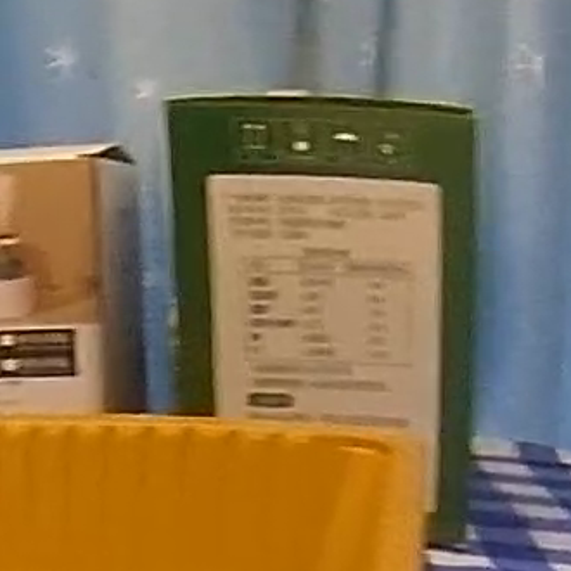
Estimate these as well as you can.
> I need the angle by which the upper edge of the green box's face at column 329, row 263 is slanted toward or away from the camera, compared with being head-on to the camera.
3° toward the camera
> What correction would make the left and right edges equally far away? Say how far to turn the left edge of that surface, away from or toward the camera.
Turn it 6° away from the camera
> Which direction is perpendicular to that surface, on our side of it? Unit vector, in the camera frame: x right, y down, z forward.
[0.08, 0.06, -1.00]
